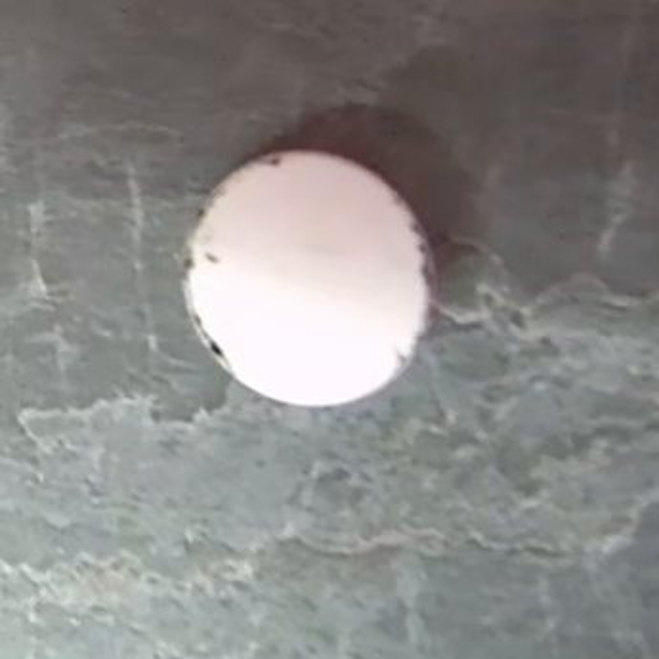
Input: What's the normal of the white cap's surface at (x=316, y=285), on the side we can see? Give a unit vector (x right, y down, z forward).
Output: x=0.01, y=0.10, z=-0.99
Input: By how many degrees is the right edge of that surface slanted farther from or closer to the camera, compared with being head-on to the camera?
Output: 0 deg
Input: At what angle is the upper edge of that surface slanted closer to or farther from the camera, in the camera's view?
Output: closer to the camera by 4 deg
